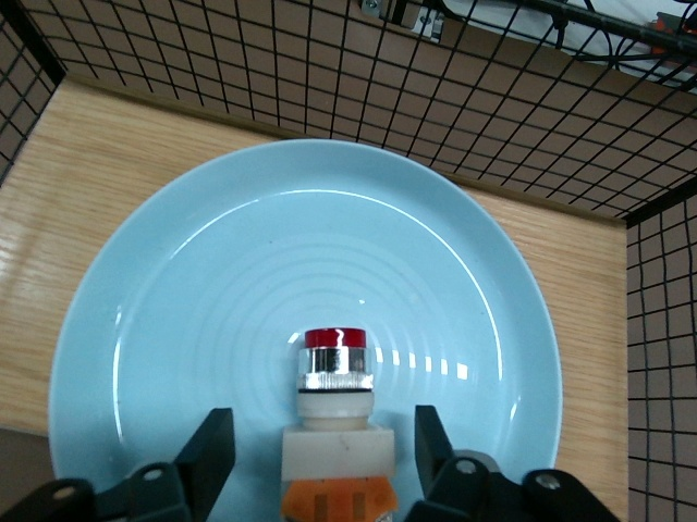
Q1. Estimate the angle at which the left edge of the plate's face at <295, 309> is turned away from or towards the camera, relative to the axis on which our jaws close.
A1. 11° towards the camera.

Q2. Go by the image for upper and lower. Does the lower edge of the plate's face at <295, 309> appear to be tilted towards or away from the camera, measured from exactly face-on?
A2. Towards the camera.

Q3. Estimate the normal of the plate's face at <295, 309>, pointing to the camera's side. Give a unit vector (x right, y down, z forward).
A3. [0.18, -0.27, -0.95]

